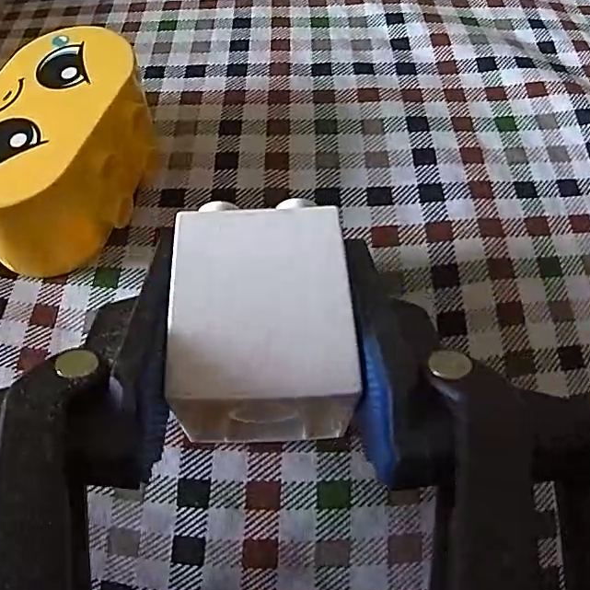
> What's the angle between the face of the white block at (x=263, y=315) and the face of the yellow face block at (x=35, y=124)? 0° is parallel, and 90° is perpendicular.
1 degree
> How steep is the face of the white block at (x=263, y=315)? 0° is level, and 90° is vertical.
1 degree
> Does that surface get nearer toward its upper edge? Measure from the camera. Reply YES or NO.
NO
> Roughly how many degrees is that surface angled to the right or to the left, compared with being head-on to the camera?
3 degrees left
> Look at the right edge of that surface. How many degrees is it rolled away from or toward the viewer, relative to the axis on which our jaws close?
4 degrees toward
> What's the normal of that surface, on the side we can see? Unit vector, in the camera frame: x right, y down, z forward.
[-0.01, -0.44, -0.90]
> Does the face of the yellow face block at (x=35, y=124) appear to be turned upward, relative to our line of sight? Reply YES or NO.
YES
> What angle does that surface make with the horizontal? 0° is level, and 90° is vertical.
0 degrees
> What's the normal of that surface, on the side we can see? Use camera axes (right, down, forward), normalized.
[-0.01, -0.42, -0.91]
